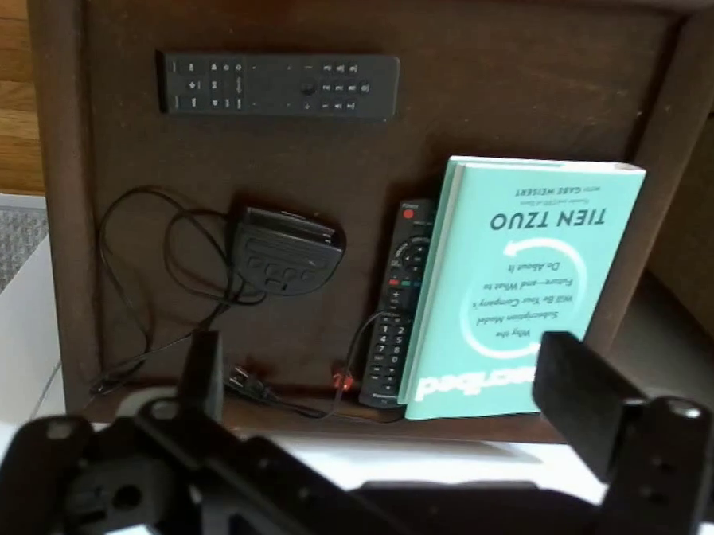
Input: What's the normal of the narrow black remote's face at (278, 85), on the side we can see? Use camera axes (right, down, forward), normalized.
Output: x=0.10, y=0.44, z=-0.89
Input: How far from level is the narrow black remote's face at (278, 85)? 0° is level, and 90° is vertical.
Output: 4°
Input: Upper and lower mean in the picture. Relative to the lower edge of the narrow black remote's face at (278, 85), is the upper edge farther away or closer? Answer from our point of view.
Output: Closer
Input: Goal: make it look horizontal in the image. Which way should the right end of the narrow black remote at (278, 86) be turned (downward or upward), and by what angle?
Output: Turn it 1° upward
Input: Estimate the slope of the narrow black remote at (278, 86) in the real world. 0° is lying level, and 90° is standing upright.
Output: 4°
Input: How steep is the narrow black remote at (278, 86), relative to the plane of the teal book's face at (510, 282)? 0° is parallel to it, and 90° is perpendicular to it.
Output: 13°
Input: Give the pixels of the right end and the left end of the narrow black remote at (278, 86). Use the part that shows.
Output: (396, 88) and (160, 84)
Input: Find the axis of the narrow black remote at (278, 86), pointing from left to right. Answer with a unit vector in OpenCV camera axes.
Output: x=0.99, y=0.03, z=0.13
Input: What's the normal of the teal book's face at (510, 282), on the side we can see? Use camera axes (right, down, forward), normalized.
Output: x=0.33, y=0.42, z=-0.85
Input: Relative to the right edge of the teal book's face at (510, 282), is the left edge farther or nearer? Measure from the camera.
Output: Nearer
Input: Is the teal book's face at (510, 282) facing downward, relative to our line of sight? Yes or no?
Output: Yes
